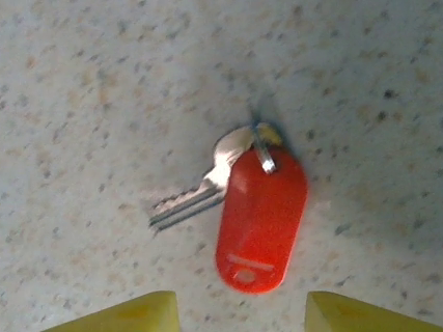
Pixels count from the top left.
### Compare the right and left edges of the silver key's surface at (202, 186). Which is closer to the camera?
The right edge

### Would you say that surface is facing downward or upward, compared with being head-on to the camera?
Downward

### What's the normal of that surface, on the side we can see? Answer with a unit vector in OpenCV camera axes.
x=-0.35, y=0.37, z=-0.86

